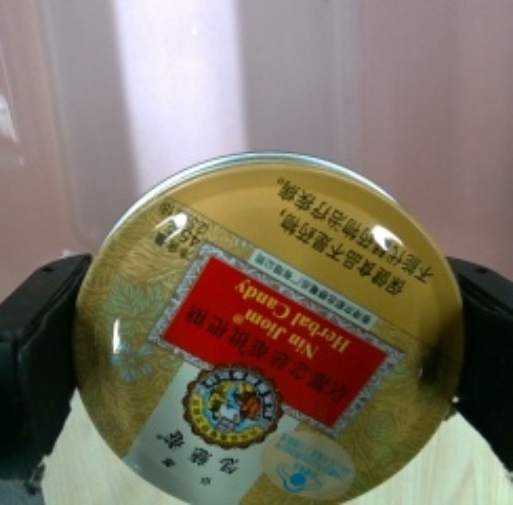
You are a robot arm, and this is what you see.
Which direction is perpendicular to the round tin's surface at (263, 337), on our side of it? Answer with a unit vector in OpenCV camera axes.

[0.05, 0.22, -0.97]

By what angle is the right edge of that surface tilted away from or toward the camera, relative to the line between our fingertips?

2° toward.

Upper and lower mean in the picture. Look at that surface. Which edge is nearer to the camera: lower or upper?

Upper.

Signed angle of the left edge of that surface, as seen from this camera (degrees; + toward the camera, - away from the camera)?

4

